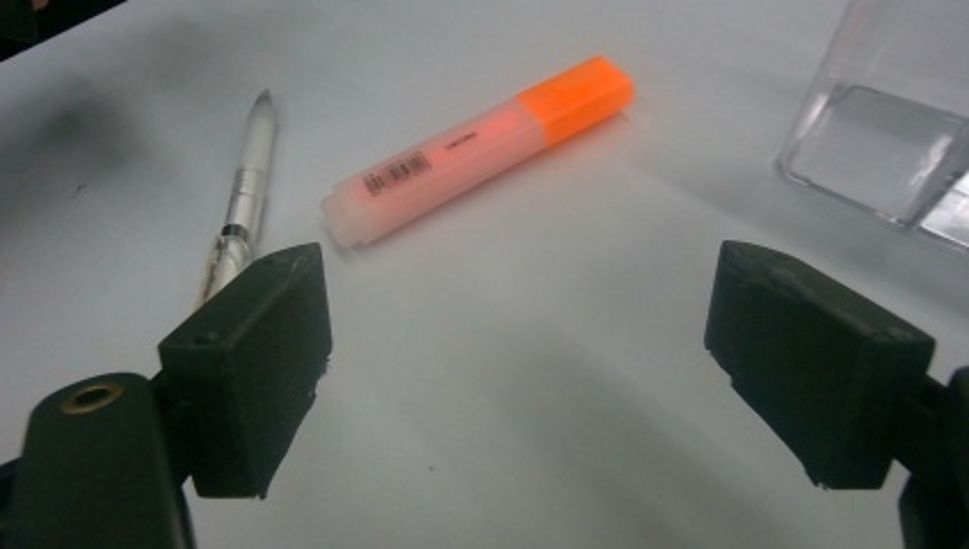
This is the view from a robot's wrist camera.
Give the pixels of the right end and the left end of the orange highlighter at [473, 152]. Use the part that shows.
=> [627, 74] and [327, 227]
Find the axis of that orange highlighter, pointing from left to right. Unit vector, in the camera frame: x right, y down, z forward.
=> (0.86, -0.48, 0.16)
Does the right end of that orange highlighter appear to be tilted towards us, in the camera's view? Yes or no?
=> No.
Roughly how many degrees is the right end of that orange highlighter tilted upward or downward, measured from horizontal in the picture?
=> 27° upward.
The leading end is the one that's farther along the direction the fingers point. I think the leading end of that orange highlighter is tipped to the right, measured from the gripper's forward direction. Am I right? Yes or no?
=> Yes.
